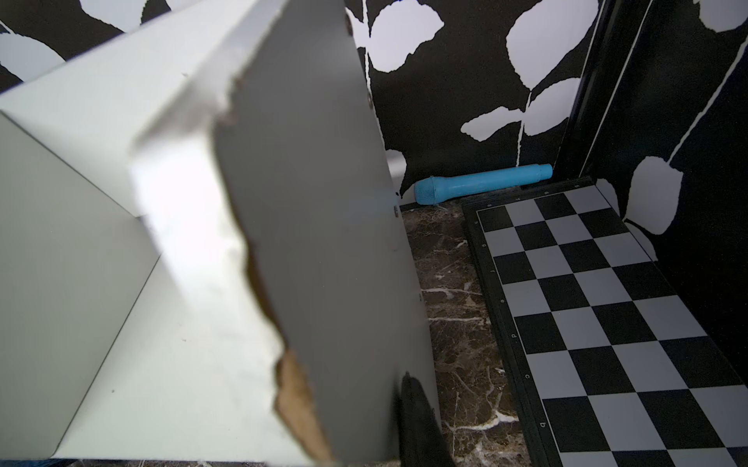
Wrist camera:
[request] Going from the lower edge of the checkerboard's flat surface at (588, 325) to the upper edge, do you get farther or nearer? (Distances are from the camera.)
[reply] Farther
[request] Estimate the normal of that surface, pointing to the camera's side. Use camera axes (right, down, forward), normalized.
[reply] [-0.28, -0.59, -0.76]
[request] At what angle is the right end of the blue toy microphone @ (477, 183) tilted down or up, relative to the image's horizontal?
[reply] 10 degrees up
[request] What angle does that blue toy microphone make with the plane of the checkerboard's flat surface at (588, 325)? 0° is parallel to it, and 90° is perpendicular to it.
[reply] 9 degrees
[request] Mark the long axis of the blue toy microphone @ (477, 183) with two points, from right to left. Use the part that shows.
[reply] (552, 169) and (414, 194)
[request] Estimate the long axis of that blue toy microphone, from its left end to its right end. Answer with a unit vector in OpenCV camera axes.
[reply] [0.99, -0.16, -0.03]
